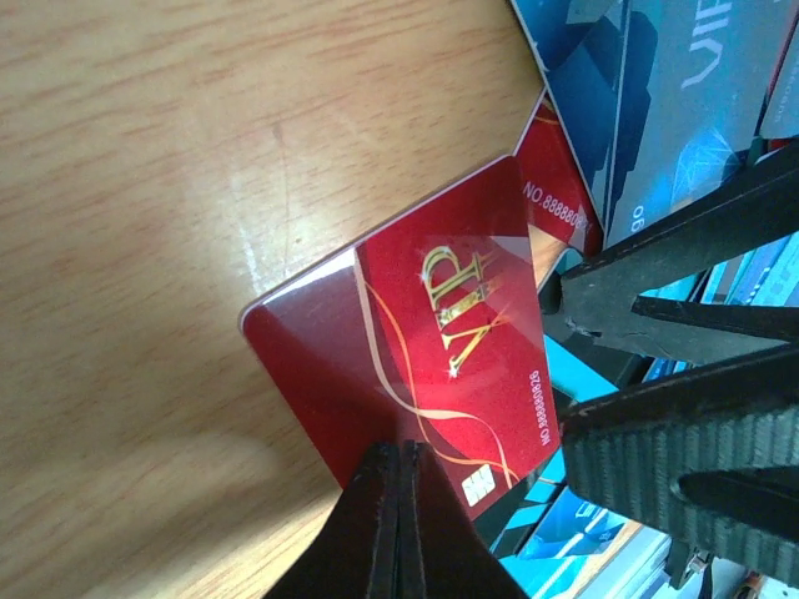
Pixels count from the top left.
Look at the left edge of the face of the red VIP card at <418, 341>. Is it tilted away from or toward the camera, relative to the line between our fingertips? toward the camera
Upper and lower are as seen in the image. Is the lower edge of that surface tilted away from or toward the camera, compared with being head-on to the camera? away from the camera
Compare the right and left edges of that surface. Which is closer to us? the left edge
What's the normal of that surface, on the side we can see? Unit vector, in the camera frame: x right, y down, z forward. (0.55, 0.37, -0.75)
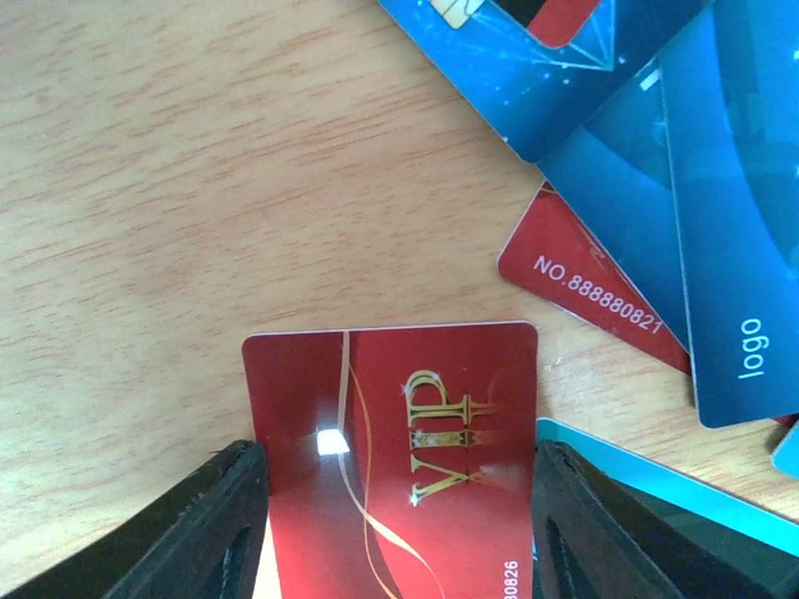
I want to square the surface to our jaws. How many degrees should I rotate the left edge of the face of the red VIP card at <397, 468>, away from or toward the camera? 0°
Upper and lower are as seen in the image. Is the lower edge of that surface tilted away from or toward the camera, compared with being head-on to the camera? away from the camera
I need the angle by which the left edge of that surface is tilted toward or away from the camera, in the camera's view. away from the camera by 1°
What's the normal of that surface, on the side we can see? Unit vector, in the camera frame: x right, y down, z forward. (0.00, 0.27, -0.96)
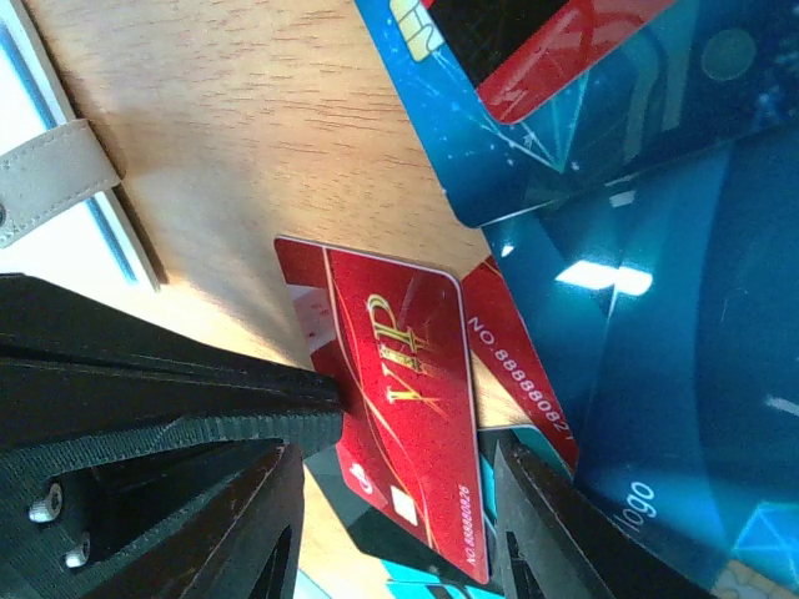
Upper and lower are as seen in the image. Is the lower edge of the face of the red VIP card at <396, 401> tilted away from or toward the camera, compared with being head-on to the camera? away from the camera
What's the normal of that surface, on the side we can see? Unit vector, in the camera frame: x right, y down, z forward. (-0.65, 0.45, -0.61)
